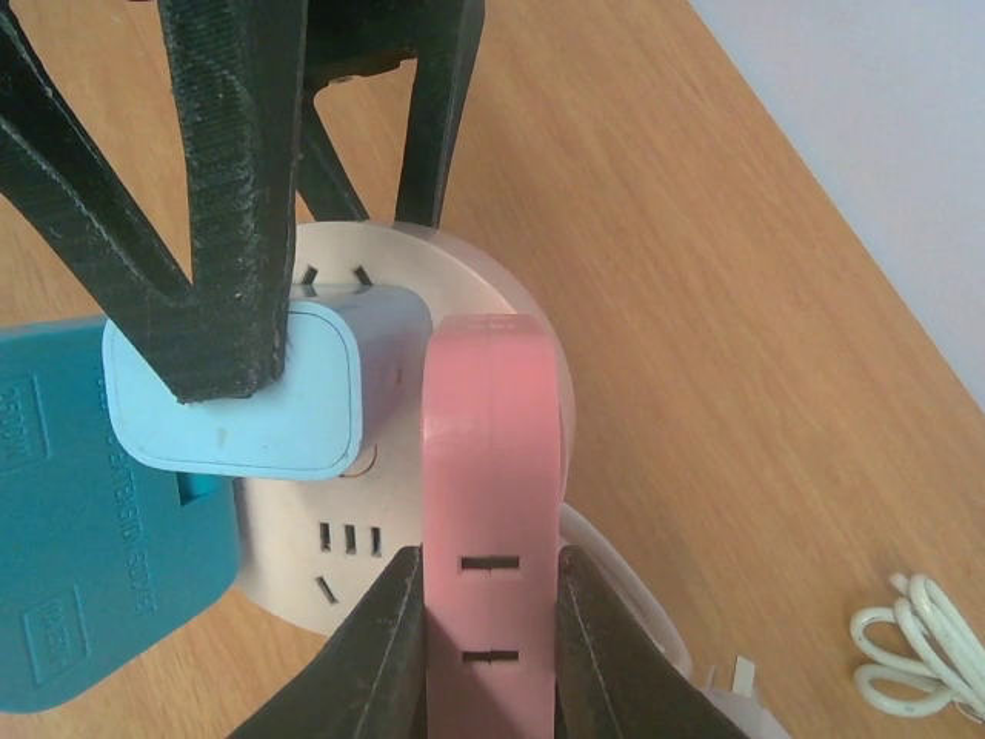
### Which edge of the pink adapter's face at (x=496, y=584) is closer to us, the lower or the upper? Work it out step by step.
Normal (right, down, forward): x=0.01, y=0.09, z=-1.00
Result: upper

